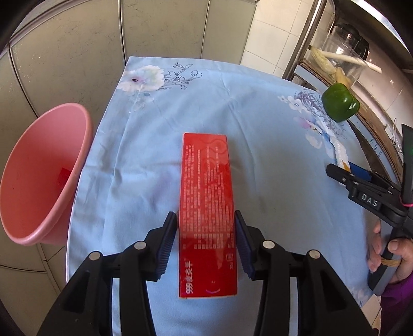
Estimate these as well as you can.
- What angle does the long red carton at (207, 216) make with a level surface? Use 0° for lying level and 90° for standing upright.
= 1 degree
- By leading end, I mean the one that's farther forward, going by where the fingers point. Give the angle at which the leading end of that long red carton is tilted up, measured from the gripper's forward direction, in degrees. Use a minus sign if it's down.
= 47
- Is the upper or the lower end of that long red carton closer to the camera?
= lower
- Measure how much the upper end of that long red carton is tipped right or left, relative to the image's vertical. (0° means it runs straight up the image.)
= left by 2 degrees
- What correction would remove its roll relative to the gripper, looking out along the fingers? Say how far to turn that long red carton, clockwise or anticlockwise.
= turn it clockwise by 2 degrees
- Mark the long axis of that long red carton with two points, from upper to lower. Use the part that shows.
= (204, 132) and (209, 298)
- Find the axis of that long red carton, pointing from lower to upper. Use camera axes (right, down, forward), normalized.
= [-0.03, -0.86, 0.51]
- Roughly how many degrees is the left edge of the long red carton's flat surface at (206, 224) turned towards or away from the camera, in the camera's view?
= towards by 8 degrees
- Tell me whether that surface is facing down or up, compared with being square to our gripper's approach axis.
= up
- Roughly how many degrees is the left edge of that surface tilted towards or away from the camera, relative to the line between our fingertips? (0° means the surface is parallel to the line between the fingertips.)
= towards by 6 degrees
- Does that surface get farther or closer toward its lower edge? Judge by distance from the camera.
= closer
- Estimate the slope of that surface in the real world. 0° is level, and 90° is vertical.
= 1 degree
